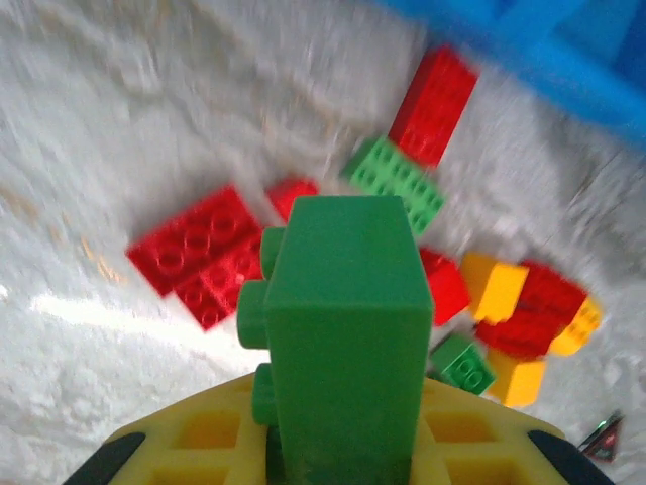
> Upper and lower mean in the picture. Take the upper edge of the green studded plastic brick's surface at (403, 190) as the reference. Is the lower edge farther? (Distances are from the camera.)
Yes
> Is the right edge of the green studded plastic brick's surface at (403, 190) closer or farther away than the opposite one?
Farther away
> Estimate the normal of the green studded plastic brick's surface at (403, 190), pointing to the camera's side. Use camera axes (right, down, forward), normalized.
x=0.33, y=0.24, z=-0.91
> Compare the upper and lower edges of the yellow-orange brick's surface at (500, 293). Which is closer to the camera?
The upper edge
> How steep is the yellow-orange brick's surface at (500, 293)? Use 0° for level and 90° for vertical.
1 degree
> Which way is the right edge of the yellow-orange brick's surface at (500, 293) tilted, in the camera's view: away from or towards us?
Away
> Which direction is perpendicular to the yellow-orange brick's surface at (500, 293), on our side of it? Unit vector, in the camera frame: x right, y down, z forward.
x=0.32, y=0.27, z=-0.91
